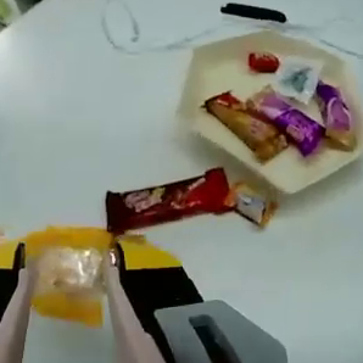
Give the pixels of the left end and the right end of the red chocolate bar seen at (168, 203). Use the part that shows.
(105, 215) and (229, 188)
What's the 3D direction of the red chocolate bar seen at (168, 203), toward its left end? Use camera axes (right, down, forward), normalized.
(-0.97, 0.21, -0.11)
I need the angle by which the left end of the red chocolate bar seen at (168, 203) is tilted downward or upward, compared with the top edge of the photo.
Downward by 12 deg
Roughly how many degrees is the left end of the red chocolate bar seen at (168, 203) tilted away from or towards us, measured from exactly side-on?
Towards us by 3 deg
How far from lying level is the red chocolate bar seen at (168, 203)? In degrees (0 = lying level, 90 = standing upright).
1 deg
